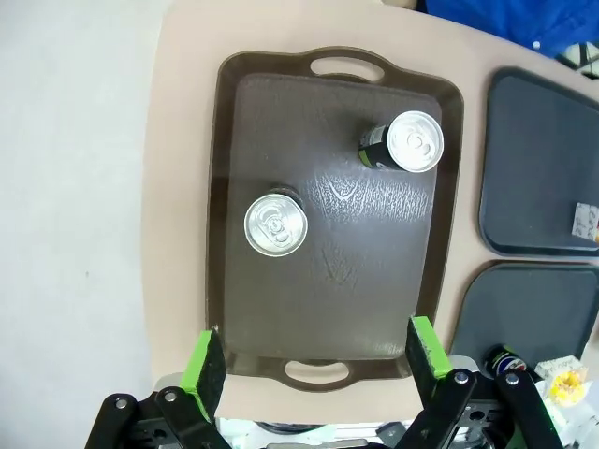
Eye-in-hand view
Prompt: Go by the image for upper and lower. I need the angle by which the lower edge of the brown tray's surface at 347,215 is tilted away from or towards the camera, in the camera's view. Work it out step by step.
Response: Normal (right, down, forward): (0.04, 0.18, -0.98)
Result: away from the camera by 9 deg

